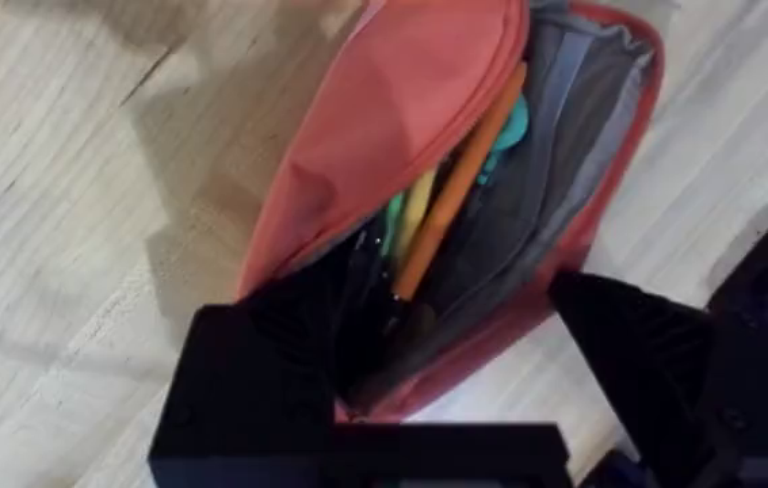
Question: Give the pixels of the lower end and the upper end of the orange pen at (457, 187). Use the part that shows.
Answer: (397, 297) and (524, 63)

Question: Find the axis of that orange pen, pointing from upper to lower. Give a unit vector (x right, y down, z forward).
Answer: x=-0.46, y=0.88, z=0.04

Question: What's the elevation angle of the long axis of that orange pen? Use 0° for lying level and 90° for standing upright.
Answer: 1 deg.

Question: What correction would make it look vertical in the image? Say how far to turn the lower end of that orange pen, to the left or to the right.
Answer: Turn it right by 28 deg.

